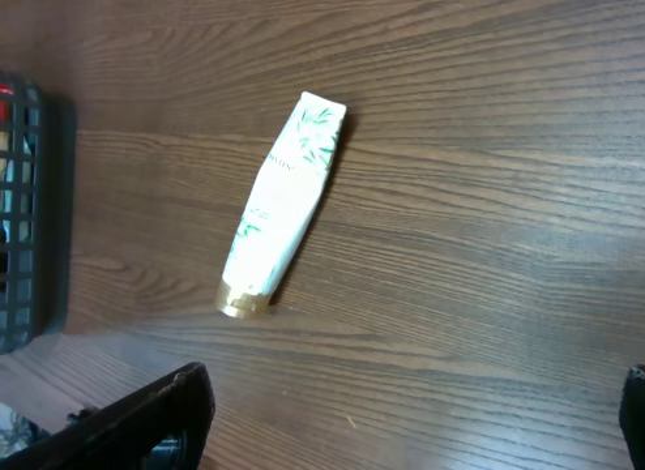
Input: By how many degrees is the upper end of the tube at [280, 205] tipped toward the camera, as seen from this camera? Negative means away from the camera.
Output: 6
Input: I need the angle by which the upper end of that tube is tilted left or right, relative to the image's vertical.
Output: Right by 22 deg.
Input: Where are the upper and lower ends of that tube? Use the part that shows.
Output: [325, 96] and [234, 317]
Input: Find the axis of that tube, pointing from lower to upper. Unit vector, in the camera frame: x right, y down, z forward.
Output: [0.38, -0.92, -0.13]
